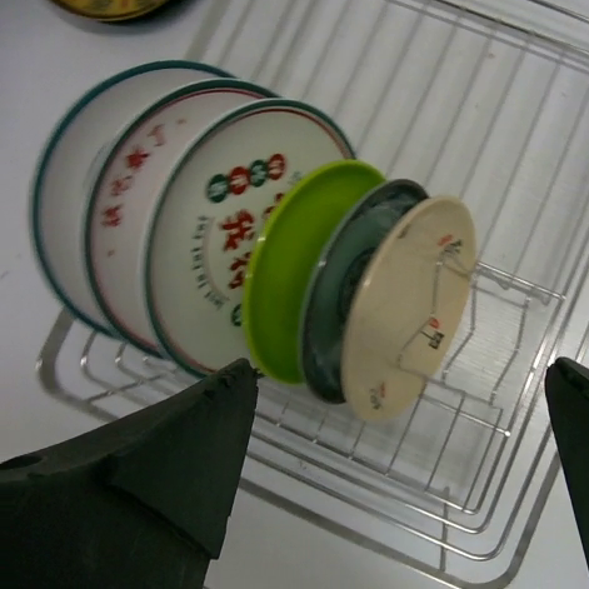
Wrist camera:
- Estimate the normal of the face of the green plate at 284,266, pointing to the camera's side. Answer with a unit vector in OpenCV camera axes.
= x=0.70, y=0.26, z=-0.67
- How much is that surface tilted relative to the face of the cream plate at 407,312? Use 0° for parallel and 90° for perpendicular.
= 2 degrees
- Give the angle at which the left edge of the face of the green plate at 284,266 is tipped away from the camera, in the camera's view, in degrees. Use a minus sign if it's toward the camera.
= -44
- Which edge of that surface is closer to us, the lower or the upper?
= The upper edge
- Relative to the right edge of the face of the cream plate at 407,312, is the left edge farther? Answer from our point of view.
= No
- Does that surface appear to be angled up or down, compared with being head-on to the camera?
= Down
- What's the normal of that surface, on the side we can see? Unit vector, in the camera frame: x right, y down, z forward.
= x=0.70, y=0.29, z=-0.65
